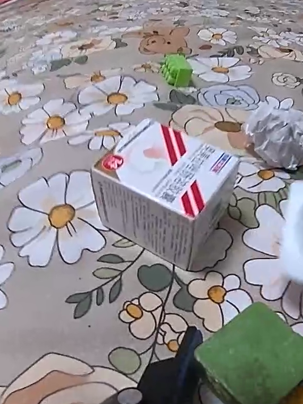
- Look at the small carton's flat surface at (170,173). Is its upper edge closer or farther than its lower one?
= Farther
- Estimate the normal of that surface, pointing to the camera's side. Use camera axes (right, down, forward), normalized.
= [-0.01, -0.63, -0.78]
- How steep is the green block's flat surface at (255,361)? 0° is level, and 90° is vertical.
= 3 deg
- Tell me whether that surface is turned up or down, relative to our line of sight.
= Up
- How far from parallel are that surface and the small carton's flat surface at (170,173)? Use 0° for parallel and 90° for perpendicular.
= 6 deg
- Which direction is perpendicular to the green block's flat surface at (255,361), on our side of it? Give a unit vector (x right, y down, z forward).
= [-0.08, -0.69, -0.72]
